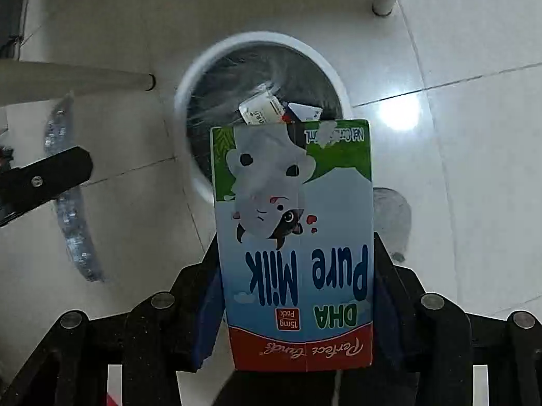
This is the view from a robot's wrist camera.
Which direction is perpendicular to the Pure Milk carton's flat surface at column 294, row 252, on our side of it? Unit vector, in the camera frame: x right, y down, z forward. x=-0.13, y=0.11, z=-0.99
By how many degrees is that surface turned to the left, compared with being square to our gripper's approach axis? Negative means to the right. 3
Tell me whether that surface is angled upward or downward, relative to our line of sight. down
